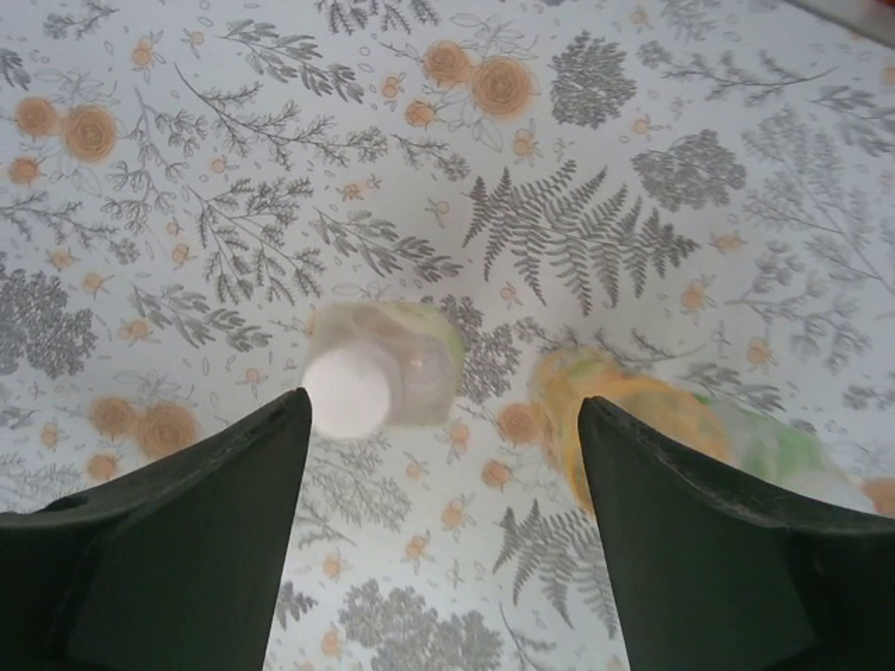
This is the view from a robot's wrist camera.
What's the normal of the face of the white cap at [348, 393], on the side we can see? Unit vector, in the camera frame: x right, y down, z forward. x=-0.04, y=0.02, z=-1.00
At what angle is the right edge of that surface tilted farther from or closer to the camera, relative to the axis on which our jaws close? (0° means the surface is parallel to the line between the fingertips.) 2° closer
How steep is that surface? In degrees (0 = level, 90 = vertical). 2°
